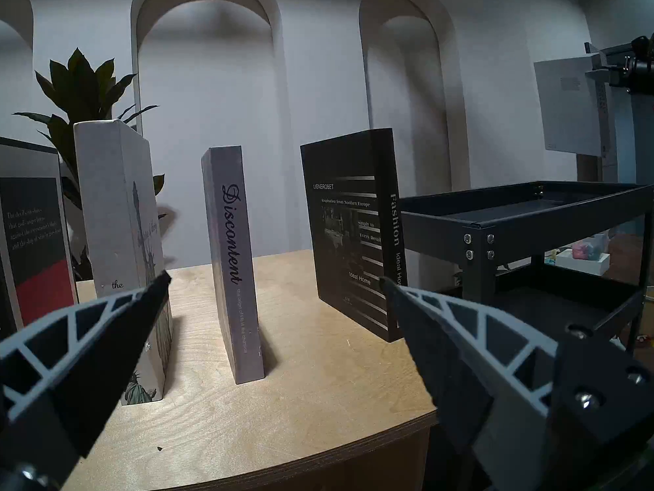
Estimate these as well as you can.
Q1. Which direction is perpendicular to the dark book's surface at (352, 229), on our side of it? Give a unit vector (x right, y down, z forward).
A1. (-0.85, 0.22, -0.48)

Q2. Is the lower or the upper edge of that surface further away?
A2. Lower

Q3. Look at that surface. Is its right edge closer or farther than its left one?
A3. Closer

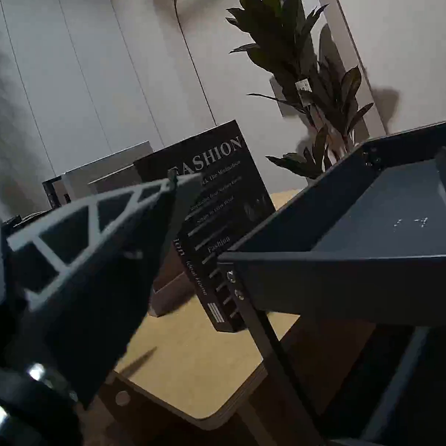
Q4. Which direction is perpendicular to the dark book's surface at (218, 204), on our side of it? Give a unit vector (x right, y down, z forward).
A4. (0.63, -0.12, -0.77)

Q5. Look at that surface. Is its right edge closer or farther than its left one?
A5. Farther

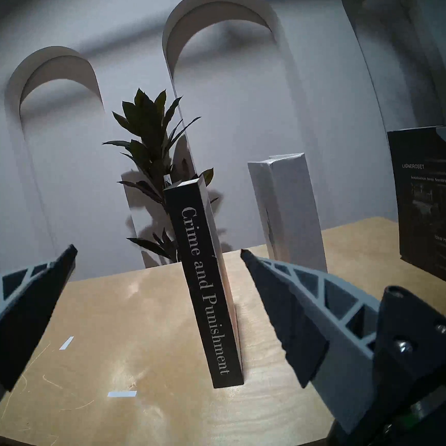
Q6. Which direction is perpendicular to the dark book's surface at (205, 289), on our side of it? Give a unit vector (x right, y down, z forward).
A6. (0.10, 0.22, -0.97)

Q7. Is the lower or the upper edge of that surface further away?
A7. Lower

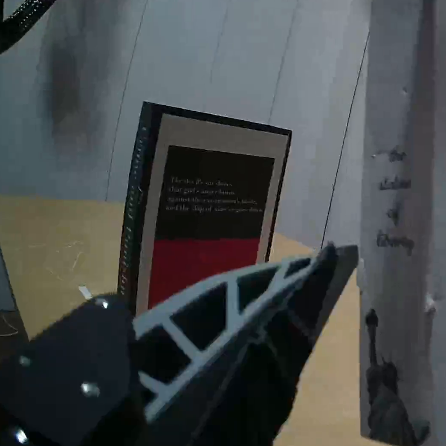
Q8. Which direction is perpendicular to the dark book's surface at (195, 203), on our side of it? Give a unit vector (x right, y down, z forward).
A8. (0.44, 0.28, -0.85)

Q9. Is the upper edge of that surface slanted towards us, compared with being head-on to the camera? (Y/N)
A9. Y

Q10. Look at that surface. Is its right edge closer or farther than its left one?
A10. Farther

